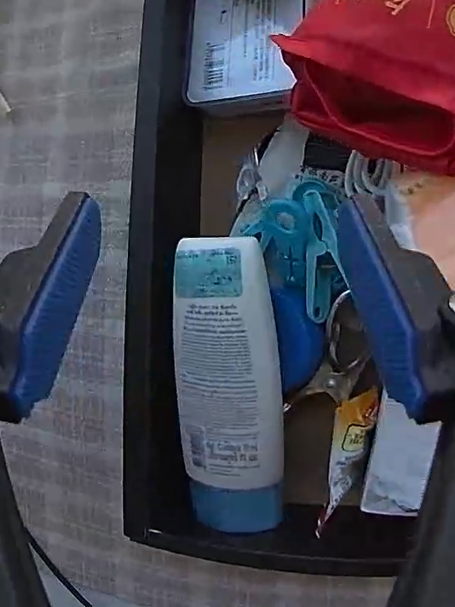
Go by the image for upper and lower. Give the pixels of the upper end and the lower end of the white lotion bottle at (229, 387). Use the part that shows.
(217, 236) and (241, 534)

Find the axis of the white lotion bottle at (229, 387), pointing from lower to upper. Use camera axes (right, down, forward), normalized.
(-0.07, -0.98, -0.20)

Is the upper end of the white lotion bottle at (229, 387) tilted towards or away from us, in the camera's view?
Towards.

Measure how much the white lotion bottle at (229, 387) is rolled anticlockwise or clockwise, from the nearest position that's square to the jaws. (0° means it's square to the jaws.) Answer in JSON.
{"direction": "anticlockwise", "degrees": 5}

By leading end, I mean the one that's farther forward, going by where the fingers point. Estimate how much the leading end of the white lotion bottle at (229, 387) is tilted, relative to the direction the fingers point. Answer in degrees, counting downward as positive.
-61

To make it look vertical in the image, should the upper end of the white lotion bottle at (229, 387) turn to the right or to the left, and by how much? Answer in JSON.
{"turn": "right", "degrees": 5}

